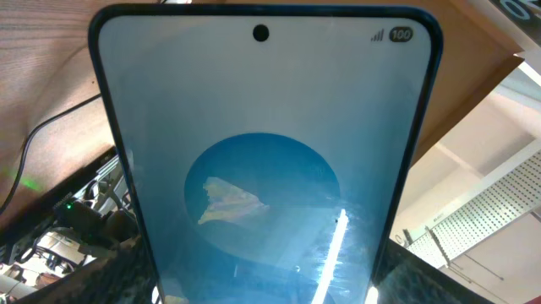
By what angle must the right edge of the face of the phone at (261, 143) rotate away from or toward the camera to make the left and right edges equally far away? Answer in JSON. {"turn": "away", "degrees": 3}
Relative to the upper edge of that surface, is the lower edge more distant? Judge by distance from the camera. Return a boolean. true
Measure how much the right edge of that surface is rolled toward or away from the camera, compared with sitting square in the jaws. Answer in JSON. {"direction": "none", "degrees": 0}
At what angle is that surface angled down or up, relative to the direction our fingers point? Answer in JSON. {"direction": "up", "degrees": 1}
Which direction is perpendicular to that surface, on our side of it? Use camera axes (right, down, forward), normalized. x=-0.01, y=0.42, z=-0.91
